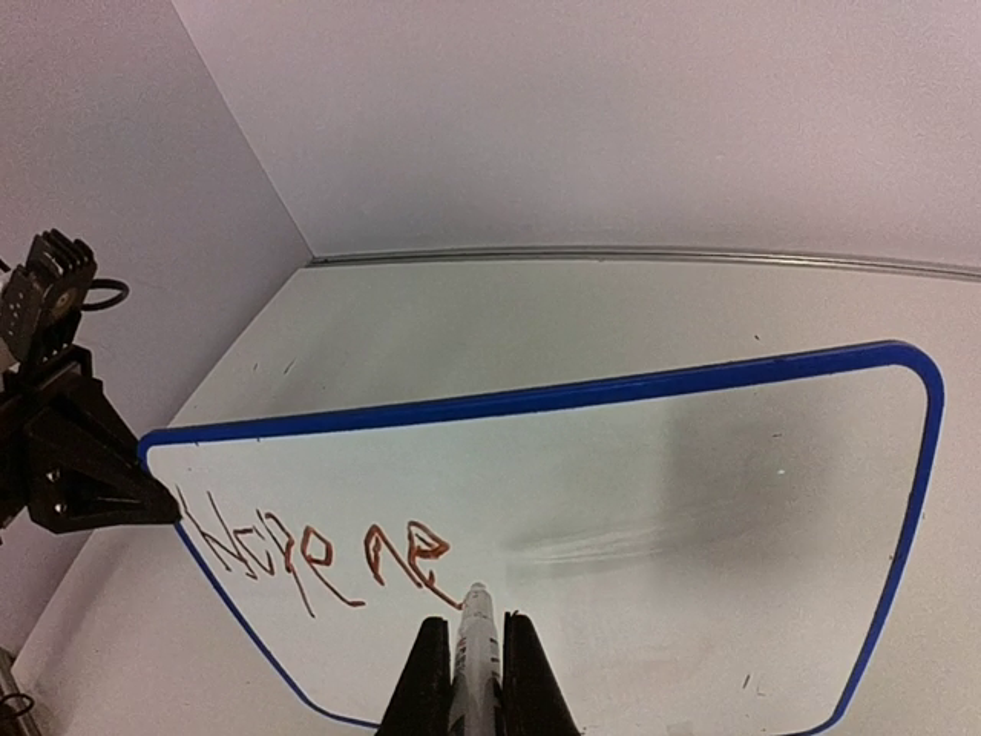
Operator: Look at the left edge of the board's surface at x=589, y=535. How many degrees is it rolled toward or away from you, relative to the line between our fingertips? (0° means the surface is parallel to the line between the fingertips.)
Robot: away from me by 14°
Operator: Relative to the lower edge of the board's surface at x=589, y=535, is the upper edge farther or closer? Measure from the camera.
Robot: closer
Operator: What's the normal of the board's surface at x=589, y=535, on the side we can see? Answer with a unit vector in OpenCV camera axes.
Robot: x=-0.22, y=0.42, z=-0.88
